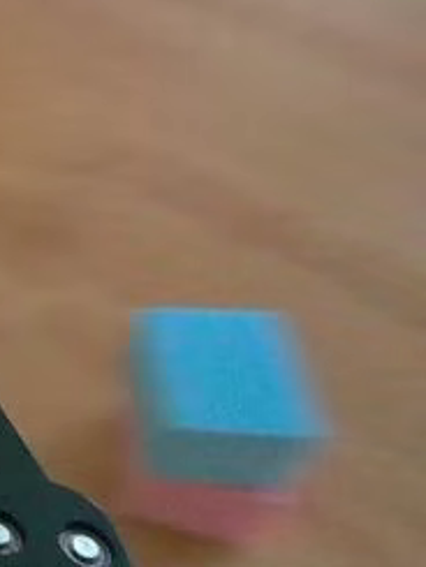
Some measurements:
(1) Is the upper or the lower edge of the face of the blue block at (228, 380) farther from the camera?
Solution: upper
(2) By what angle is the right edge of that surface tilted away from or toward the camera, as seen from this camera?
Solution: 17 deg away
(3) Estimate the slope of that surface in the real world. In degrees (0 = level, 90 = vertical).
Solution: 2 deg
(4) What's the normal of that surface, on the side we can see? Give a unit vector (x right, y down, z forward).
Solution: x=0.24, y=-0.55, z=-0.80
